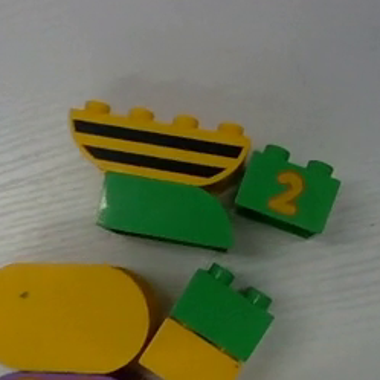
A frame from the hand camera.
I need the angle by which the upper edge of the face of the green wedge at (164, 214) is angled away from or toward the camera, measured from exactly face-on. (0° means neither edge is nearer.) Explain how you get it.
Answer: Normal (right, down, forward): x=-0.06, y=-0.13, z=-0.99
Result: 5 degrees away from the camera
